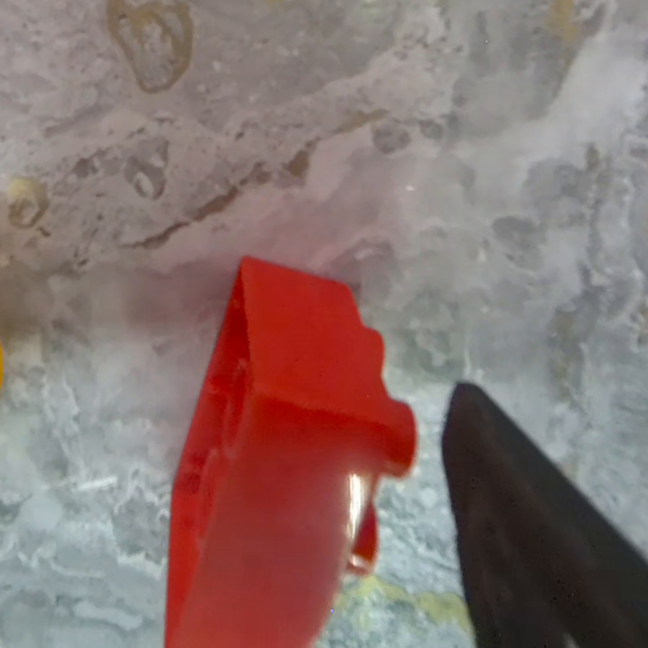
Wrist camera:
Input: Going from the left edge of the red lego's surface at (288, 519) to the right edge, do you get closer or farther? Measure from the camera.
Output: Farther
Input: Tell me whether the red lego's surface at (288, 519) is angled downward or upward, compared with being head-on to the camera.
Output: Down
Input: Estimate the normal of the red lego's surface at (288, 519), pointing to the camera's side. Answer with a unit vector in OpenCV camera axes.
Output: x=0.16, y=0.58, z=-0.80
